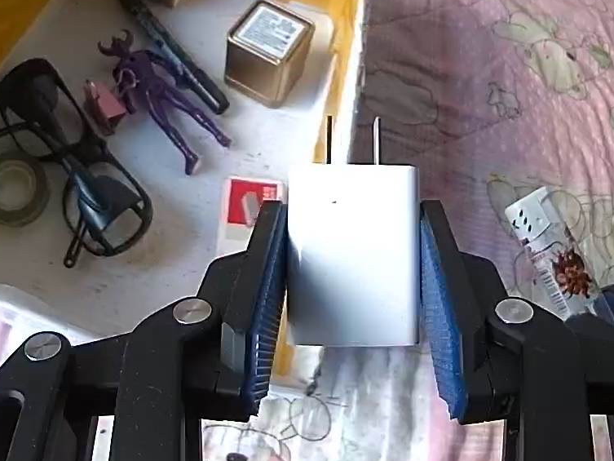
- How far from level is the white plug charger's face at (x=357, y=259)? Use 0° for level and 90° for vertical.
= 23 degrees
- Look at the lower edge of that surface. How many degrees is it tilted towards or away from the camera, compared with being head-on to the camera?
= 0 degrees
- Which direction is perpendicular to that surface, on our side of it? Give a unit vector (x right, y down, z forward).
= (-0.08, -0.05, -1.00)
